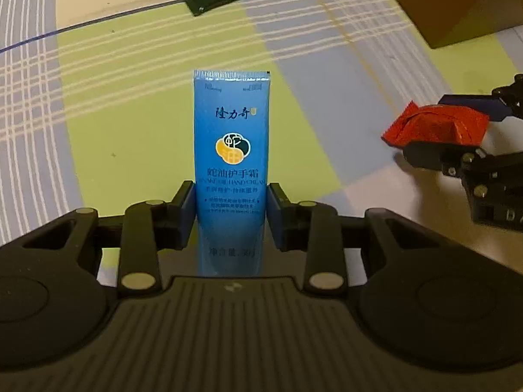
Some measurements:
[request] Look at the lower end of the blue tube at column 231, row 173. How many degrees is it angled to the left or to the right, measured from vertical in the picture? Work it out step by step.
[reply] Ends: lower column 234, row 276; upper column 229, row 70
Result: to the right by 1 degree
